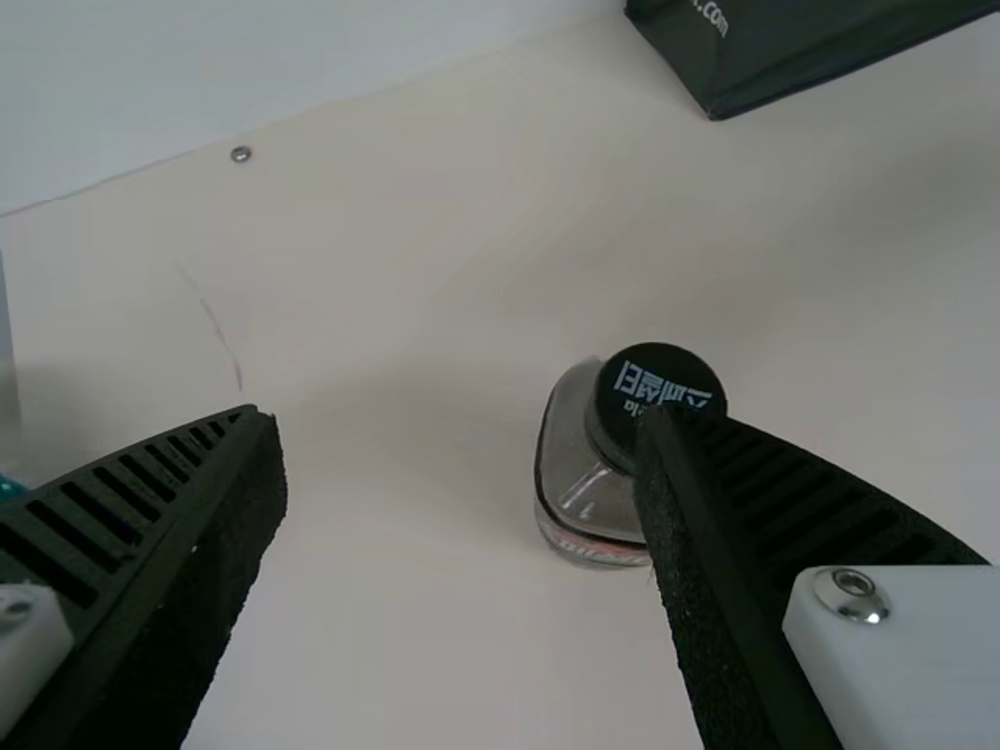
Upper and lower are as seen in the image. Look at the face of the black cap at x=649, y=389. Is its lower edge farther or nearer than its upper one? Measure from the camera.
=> nearer
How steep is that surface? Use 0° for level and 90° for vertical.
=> 3 degrees
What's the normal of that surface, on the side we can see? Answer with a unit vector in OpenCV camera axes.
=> (0.00, -0.34, -0.94)
